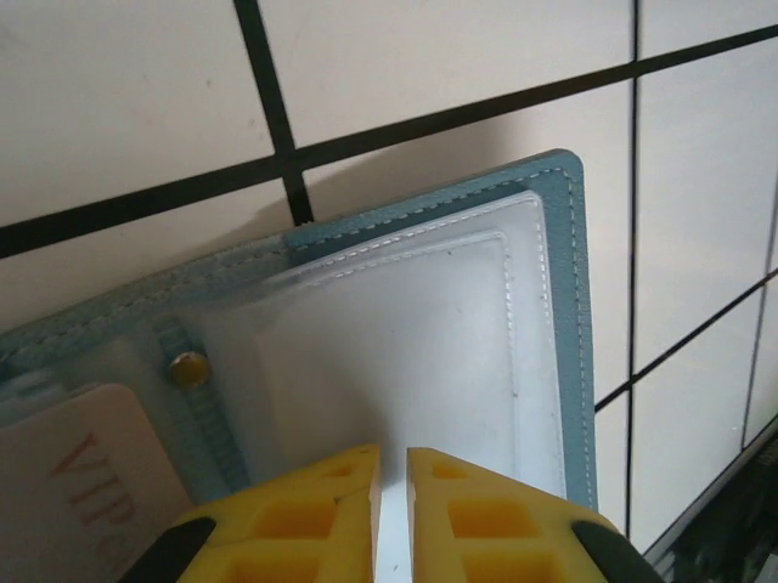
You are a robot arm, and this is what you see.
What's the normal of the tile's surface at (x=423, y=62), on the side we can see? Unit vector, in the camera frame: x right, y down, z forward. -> x=0.54, y=0.24, z=-0.80
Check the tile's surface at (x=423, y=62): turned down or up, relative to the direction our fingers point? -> Up
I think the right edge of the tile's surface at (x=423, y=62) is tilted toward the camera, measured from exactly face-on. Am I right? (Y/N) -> N
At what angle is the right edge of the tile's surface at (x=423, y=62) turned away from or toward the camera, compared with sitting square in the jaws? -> 33 degrees away
